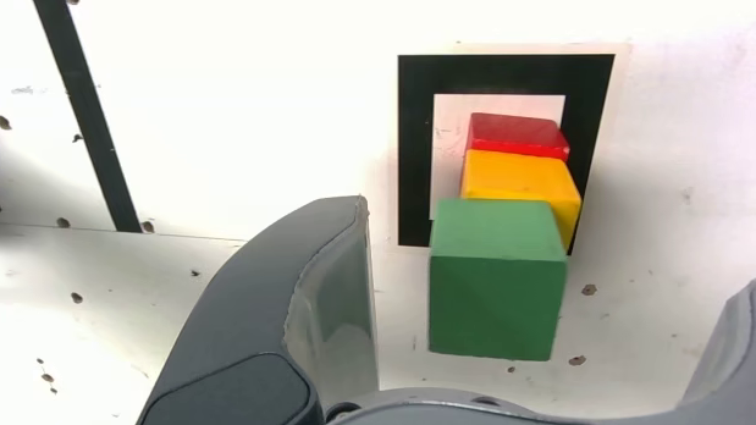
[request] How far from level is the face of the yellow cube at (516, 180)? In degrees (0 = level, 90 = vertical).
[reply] 87 degrees
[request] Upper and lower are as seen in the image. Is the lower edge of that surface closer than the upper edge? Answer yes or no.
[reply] yes
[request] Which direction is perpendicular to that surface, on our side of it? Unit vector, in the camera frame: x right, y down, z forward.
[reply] x=0.01, y=-0.86, z=-0.51
